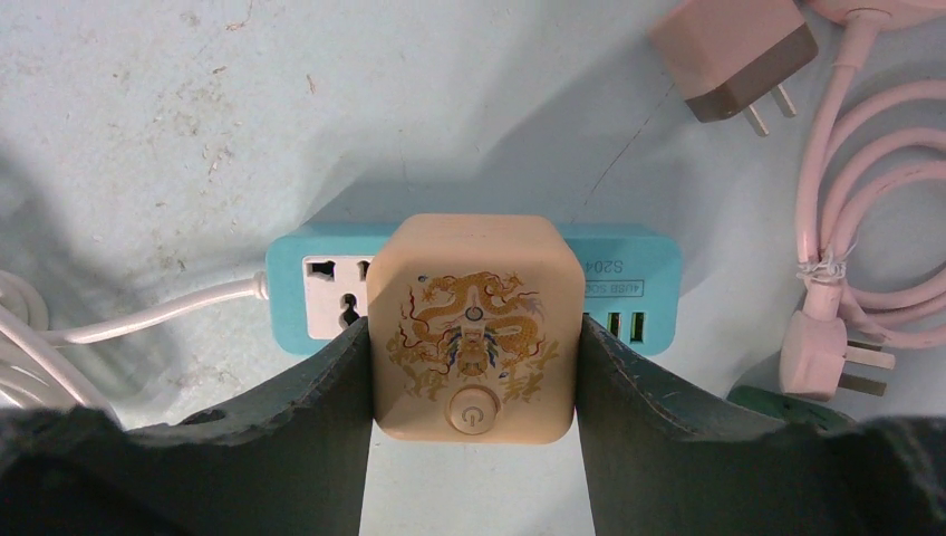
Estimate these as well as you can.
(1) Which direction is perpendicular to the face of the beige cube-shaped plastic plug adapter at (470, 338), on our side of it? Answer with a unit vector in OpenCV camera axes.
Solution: [0.00, 0.24, -0.97]
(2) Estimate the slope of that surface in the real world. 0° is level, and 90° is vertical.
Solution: 0°
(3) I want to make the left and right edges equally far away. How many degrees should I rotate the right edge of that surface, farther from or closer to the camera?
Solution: 0°
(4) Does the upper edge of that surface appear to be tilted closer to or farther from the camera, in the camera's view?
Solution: closer
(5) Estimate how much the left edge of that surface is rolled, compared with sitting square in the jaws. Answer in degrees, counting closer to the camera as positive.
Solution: 1
